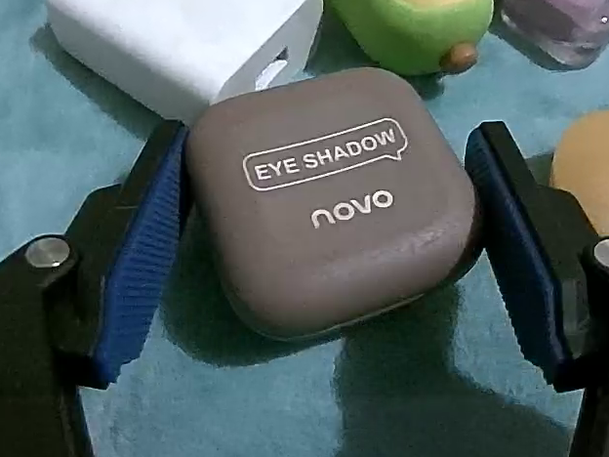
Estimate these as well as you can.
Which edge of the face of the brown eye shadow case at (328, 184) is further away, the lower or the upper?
Upper

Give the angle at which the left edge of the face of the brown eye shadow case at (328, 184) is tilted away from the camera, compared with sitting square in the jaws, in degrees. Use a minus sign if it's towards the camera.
-2

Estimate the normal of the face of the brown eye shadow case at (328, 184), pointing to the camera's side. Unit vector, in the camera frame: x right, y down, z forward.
(0.02, -0.35, -0.94)

